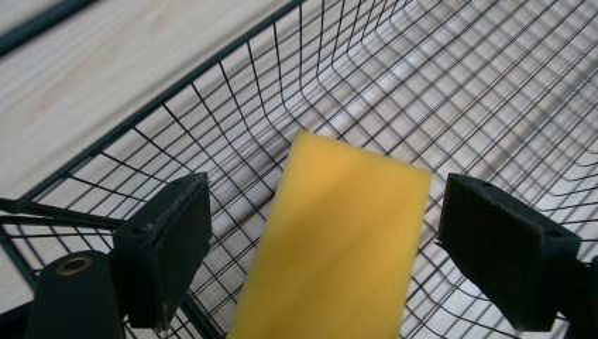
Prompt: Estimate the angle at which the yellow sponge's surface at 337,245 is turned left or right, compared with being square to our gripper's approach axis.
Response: 2 degrees right.

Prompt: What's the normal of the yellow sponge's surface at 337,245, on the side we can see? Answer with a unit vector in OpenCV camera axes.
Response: [0.03, -0.25, -0.97]

